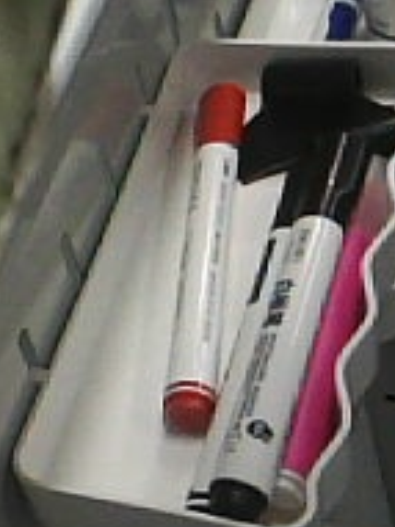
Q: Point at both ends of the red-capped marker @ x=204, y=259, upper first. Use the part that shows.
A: x=224, y=83 and x=185, y=433
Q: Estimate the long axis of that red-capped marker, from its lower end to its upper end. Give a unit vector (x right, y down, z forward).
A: x=0.08, y=-0.75, z=0.66
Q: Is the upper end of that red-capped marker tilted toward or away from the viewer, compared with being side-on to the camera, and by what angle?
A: 42 degrees away
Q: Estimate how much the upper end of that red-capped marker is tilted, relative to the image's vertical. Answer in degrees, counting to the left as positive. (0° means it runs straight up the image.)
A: -6
